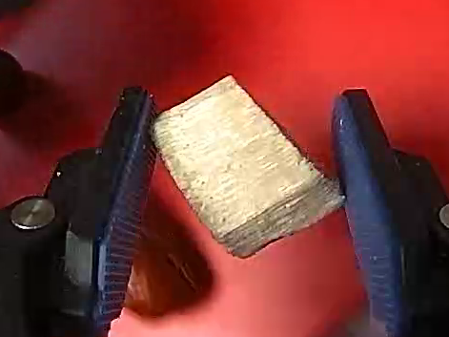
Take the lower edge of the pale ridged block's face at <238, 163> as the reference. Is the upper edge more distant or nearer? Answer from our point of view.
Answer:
More distant
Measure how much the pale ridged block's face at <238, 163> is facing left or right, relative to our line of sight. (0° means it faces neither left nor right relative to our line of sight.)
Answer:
12 degrees left
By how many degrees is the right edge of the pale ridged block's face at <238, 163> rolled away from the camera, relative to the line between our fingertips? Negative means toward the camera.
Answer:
-11
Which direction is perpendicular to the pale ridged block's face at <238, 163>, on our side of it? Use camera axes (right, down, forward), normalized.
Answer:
[-0.21, -0.31, -0.93]
